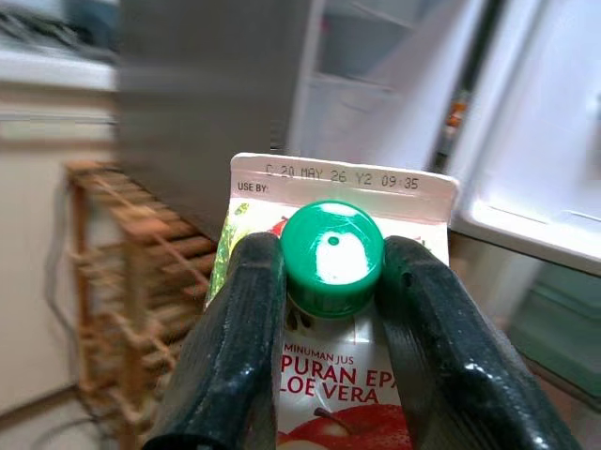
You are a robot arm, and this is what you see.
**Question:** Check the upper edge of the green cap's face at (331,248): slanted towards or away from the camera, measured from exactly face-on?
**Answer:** Away from the camera

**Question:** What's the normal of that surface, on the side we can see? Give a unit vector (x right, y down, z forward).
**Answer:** (0.06, -0.58, -0.81)

